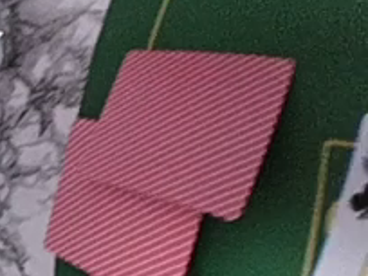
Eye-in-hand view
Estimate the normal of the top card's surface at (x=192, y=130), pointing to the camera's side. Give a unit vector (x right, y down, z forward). x=-0.57, y=-0.46, z=-0.68
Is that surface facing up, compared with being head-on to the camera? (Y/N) Y
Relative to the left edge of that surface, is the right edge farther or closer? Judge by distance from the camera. Closer.
